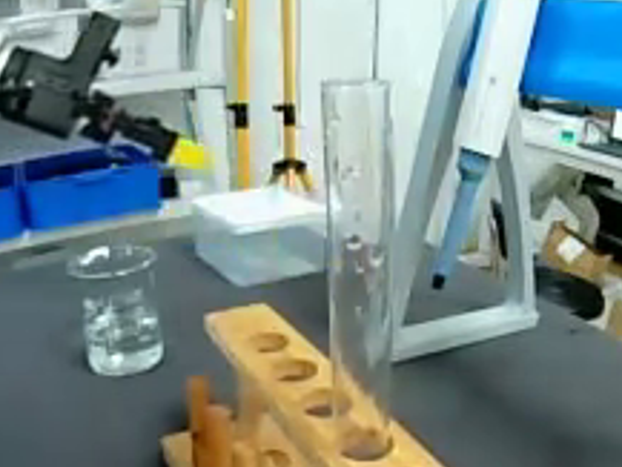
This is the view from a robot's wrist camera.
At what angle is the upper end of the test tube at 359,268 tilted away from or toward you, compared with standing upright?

Toward by 2°

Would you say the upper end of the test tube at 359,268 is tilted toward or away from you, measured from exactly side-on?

Toward

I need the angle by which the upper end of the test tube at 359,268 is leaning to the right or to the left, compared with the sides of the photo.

Left by 1°

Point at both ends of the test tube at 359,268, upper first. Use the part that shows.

355,81 and 359,457

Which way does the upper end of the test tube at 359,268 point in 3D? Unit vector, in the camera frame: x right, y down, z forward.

x=-0.04, y=-0.95, z=-0.31

